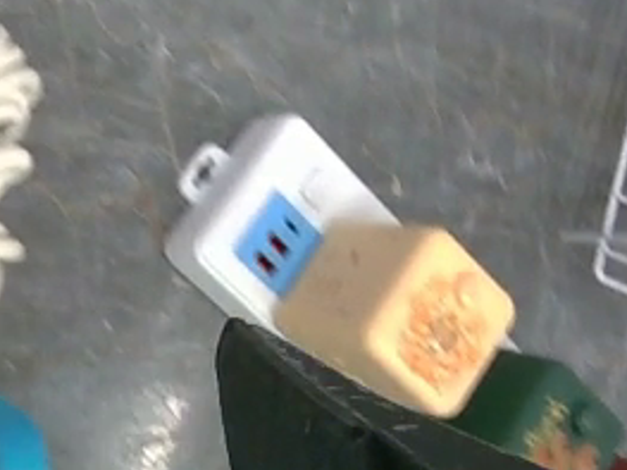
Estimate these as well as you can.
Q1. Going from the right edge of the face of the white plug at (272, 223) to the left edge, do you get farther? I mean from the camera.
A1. No.

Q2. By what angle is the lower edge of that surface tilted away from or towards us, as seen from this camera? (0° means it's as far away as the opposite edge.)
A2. Away by 3°.

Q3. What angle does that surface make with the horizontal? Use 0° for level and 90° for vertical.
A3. 2°.

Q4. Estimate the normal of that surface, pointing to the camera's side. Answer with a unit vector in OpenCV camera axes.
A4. x=0.61, y=0.05, z=-0.79

